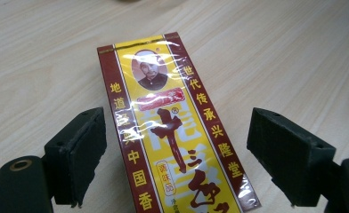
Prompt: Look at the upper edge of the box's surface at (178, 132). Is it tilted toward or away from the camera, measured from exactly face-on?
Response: Away from the camera

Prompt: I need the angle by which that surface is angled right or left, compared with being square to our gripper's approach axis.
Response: 4° right

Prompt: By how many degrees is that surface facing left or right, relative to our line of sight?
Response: 8° right

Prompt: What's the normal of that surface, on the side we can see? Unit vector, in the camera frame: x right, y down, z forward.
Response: (0.11, -0.44, -0.89)

